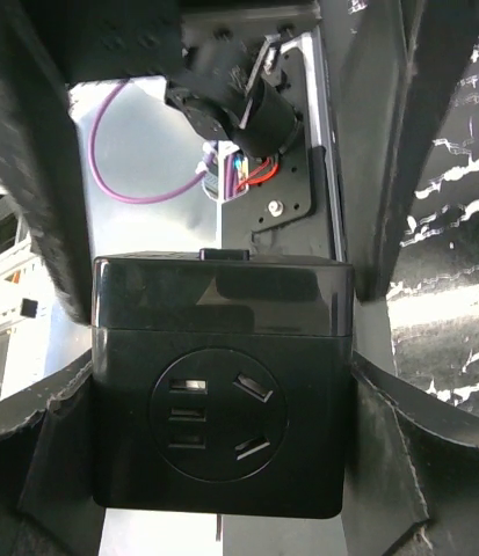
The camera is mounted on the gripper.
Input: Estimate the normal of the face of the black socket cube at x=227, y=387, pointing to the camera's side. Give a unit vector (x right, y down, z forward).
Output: [-0.01, 0.06, -1.00]
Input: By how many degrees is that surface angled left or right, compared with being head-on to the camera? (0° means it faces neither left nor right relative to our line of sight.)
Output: Left by 2°
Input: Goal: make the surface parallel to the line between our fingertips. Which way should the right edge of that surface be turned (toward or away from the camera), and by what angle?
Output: Turn it away from the camera by 2°
